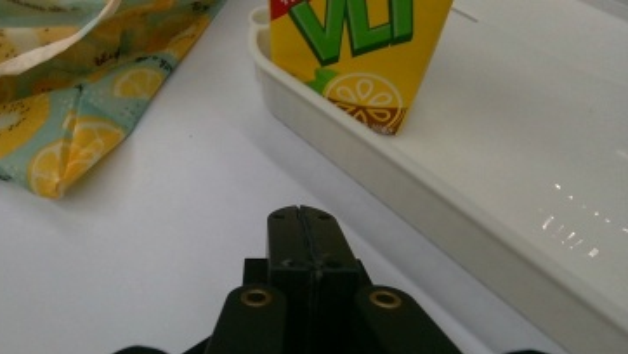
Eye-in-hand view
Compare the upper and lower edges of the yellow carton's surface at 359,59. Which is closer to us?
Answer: The upper edge.
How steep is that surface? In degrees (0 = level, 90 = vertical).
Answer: 82 degrees.
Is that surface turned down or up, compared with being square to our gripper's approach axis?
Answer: Down.
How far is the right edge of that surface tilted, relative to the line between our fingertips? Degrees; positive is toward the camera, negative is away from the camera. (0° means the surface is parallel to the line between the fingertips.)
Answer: 13
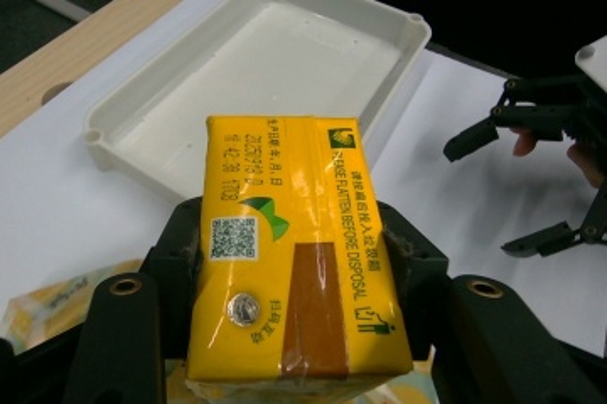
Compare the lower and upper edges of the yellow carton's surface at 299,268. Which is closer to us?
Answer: The lower edge.
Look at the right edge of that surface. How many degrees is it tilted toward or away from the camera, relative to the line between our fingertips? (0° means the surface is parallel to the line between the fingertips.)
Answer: 3 degrees away from the camera.
